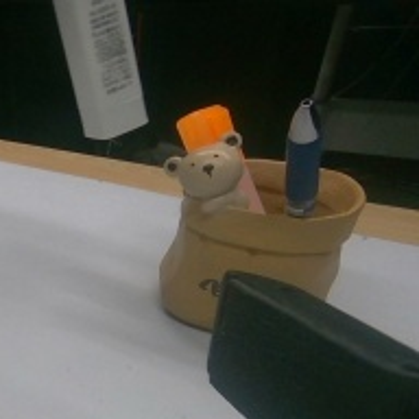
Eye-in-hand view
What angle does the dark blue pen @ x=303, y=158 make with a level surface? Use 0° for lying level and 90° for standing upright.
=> 67°
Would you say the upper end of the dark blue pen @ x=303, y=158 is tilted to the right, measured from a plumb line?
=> no
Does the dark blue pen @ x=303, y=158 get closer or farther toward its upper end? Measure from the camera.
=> closer
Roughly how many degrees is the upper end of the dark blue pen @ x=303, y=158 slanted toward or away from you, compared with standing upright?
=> 22° toward
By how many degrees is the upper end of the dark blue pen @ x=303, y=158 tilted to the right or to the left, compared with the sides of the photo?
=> 4° right
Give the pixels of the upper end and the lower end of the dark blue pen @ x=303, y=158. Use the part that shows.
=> x=307, y=98 and x=300, y=215
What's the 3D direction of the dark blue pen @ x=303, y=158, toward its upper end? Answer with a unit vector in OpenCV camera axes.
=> [-0.09, -0.69, -0.72]
